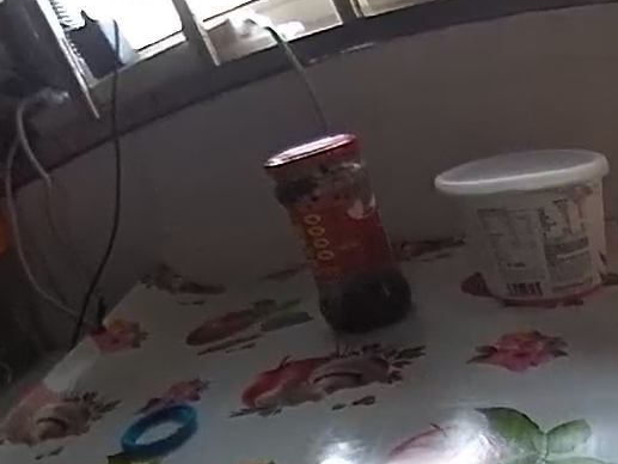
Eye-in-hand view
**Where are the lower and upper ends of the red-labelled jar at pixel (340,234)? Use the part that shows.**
(373,328) and (305,142)

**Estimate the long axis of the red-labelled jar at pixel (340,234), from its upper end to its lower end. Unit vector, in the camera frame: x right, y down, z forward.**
(0.33, 0.92, 0.20)

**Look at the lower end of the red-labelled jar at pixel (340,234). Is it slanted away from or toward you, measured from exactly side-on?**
away from me

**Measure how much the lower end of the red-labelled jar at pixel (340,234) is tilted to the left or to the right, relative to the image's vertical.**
20 deg to the right

